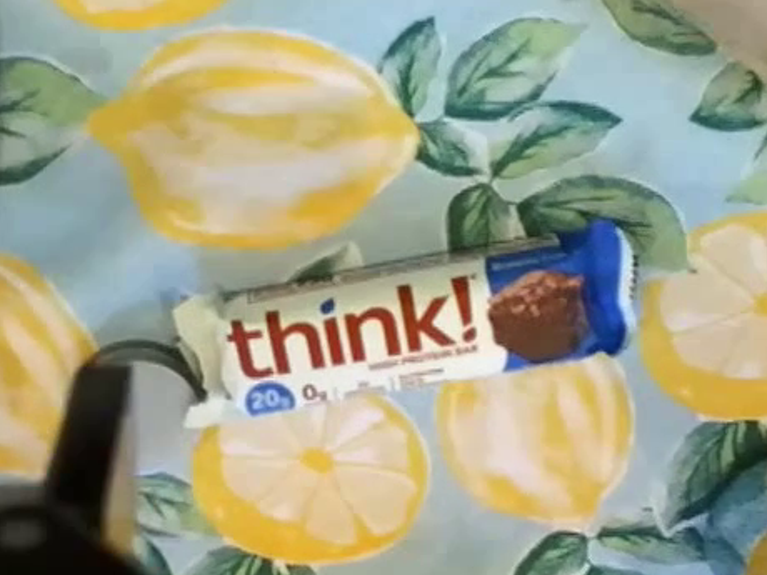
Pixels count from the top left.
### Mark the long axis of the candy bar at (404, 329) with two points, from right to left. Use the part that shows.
(638, 289) and (180, 367)

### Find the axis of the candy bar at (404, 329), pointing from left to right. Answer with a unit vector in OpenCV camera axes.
[0.98, -0.17, 0.00]

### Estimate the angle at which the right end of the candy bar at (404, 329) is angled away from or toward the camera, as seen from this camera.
Away from the camera by 1 degree.

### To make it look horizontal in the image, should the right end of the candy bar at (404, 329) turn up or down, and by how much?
Turn it down by 10 degrees.

